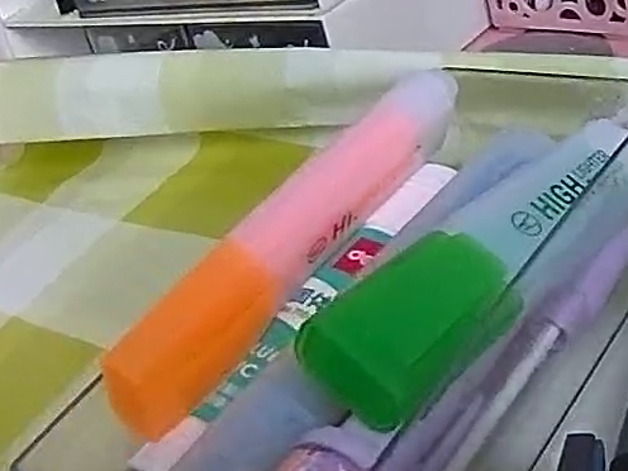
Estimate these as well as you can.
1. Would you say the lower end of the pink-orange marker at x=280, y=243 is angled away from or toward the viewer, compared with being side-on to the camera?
Toward the viewer.
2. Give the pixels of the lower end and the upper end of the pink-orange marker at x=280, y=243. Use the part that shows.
x=117, y=416 and x=452, y=77
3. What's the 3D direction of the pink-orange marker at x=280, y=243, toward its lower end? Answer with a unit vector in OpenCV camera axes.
x=-0.58, y=0.58, z=-0.58
